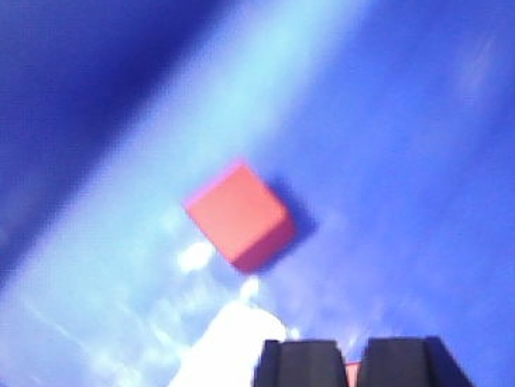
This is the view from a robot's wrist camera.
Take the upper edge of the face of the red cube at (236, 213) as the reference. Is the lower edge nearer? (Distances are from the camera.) Yes.
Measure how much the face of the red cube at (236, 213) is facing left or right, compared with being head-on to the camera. 10° left.
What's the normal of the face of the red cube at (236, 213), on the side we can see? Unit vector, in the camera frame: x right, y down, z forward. [-0.14, -0.34, -0.93]
